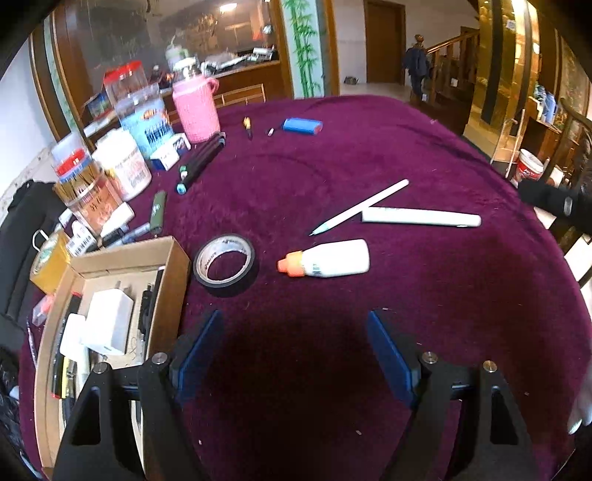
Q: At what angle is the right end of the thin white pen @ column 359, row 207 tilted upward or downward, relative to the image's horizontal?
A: 29° up.
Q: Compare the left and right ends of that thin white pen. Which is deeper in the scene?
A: Right.
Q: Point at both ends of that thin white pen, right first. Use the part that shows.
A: column 408, row 180 and column 310, row 235
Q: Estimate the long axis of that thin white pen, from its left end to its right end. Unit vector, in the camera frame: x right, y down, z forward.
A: (0.83, -0.47, 0.30)
